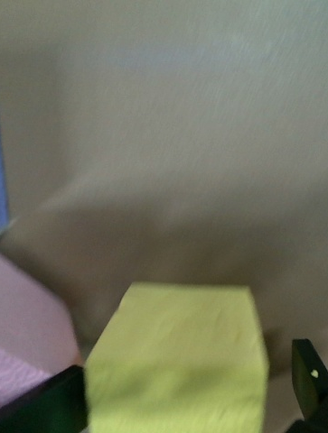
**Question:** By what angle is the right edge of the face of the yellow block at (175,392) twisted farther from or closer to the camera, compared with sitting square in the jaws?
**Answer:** 1 degree closer

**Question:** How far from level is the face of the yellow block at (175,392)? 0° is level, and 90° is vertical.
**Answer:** 9 degrees

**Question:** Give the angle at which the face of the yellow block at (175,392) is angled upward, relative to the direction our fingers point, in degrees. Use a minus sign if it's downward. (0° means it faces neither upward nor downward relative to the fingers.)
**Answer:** 4

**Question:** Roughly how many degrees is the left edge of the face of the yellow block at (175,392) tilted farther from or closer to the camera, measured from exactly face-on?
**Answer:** 7 degrees farther

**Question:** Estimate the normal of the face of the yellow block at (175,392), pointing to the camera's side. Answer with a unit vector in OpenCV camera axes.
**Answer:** (-0.15, 0.04, -0.99)

